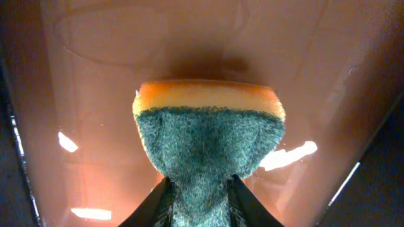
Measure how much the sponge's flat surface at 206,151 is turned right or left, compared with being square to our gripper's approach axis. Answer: Right by 1°
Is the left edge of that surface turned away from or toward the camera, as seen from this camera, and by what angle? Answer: Toward by 2°
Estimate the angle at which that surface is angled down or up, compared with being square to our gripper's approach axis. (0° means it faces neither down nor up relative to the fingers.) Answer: Up by 1°
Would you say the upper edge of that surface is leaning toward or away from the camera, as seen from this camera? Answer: Toward
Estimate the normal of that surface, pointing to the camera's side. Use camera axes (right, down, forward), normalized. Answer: (0.01, 0.42, -0.91)
